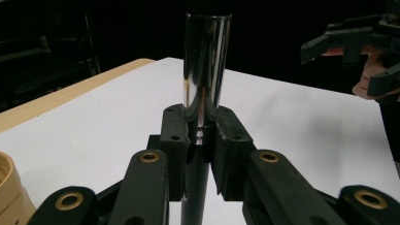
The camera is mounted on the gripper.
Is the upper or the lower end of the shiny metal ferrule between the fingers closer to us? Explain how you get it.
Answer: Ends: upper (208, 14); lower (199, 144)
Axis, lower to upper (right, down, forward): (0.06, -0.88, -0.47)
Result: upper
